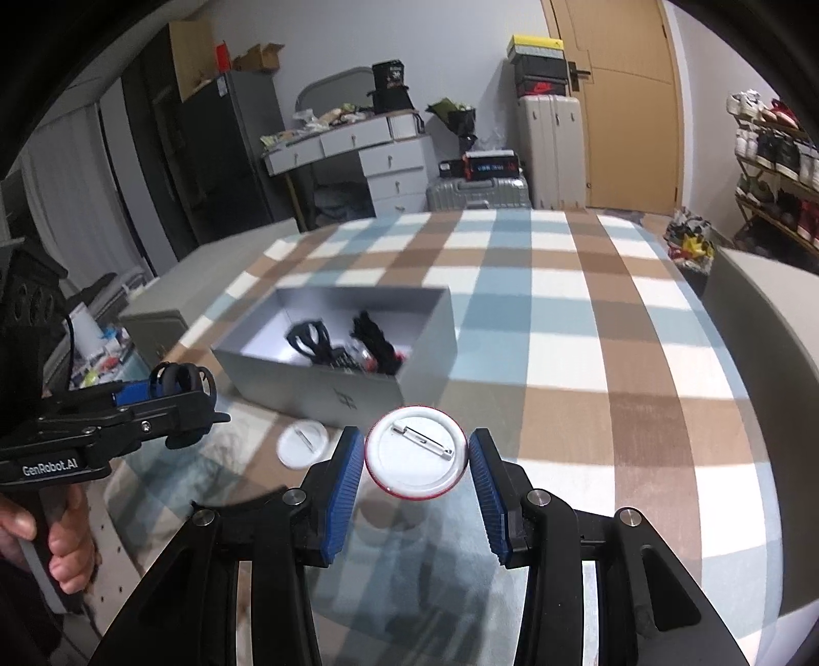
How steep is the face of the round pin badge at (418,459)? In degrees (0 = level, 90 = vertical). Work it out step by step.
Normal (right, down, forward): [-0.04, -0.64, -0.77]
Up: [-0.19, -0.78, -0.60]
Result: 15 degrees

